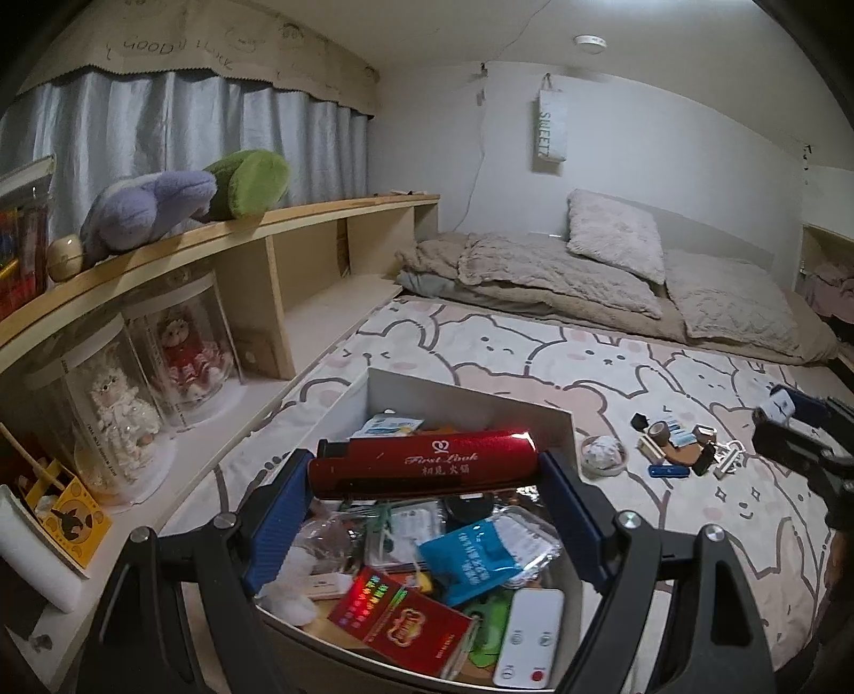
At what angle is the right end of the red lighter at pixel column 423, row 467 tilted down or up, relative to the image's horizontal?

Up by 4 deg

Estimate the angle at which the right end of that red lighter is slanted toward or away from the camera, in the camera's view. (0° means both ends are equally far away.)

Away by 5 deg

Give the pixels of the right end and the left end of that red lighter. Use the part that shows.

column 537, row 455 and column 308, row 470

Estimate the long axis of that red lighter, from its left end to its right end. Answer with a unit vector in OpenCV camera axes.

x=0.99, y=-0.04, z=0.10

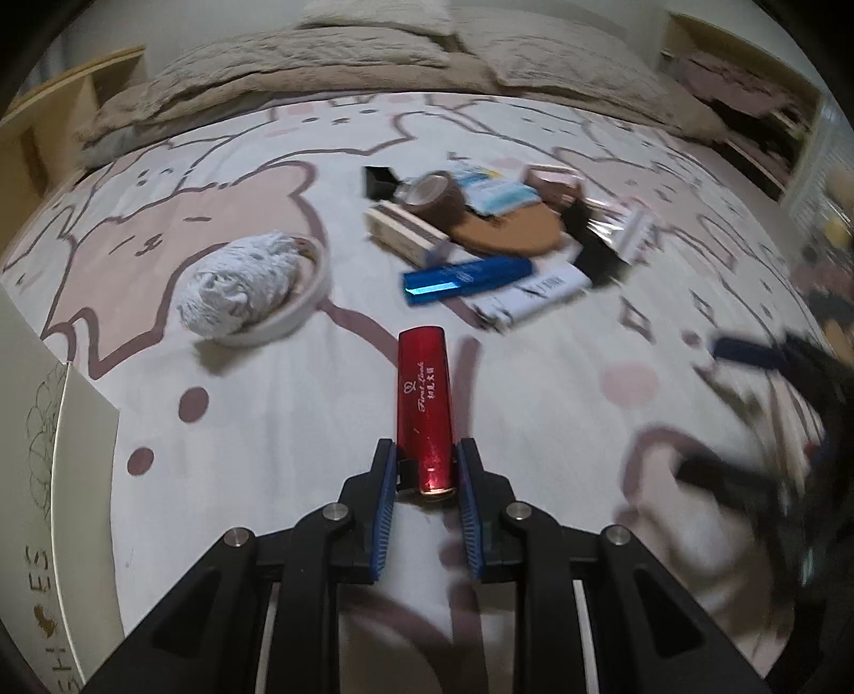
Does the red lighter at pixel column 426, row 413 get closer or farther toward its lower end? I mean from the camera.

Closer

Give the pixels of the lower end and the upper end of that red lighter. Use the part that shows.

column 432, row 499 and column 419, row 326

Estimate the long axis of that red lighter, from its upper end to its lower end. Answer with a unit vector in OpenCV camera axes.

x=0.07, y=0.80, z=-0.60

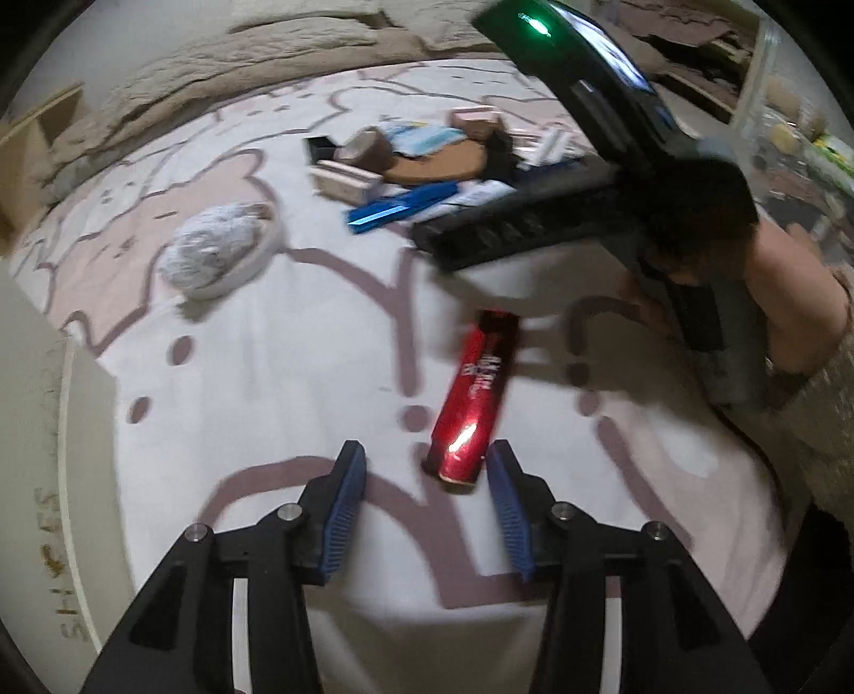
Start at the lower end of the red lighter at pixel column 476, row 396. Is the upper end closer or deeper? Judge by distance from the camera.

Deeper

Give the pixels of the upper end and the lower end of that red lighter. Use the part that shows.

column 502, row 310 and column 447, row 481

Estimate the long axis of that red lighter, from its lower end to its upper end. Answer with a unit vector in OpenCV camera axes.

x=0.34, y=-0.79, z=0.51

